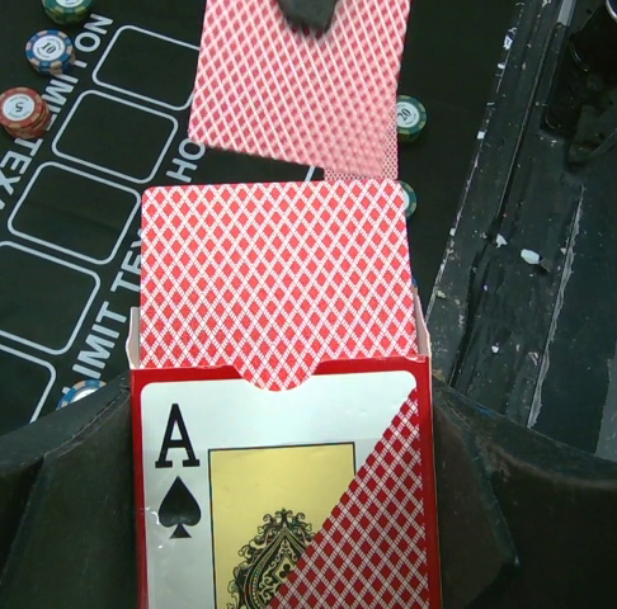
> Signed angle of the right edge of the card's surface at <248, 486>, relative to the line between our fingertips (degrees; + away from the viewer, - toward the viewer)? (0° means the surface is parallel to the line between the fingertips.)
0
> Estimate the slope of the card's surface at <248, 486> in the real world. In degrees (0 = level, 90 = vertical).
10 deg.
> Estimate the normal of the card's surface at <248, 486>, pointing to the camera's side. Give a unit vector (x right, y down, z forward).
x=0.04, y=-0.11, z=-0.99
